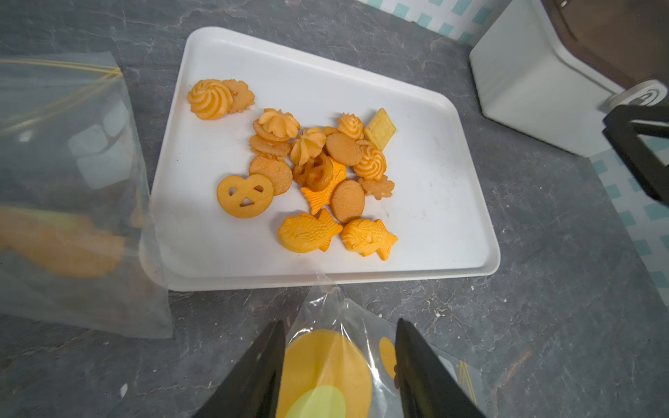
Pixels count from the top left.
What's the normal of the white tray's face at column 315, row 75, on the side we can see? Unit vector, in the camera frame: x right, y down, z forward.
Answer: [0.34, -0.35, -0.87]
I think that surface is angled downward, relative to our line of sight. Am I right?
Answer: no
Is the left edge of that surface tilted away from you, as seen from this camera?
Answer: no
